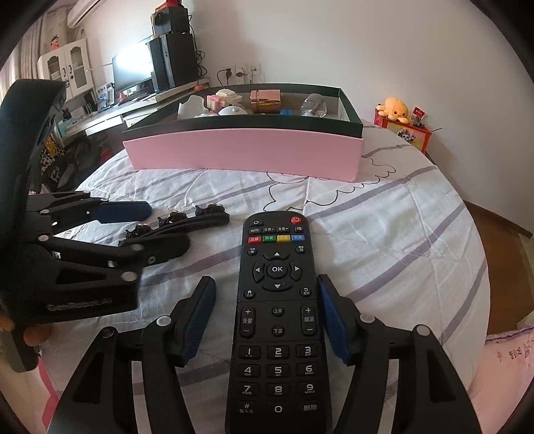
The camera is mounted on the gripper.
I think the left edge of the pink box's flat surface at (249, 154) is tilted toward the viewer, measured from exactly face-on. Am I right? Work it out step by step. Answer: Normal (right, down, forward): [-0.23, 0.66, -0.71]
Result: Nope.
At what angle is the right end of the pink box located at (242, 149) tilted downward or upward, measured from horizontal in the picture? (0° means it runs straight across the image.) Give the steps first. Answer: Ends: right (361, 160); left (123, 157)
Result: Downward by 1 degree.
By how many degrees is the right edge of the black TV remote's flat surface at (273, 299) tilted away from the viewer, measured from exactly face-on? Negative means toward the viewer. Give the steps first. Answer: Normal (right, down, forward): [-0.07, -0.75, -0.66]
Result: -3
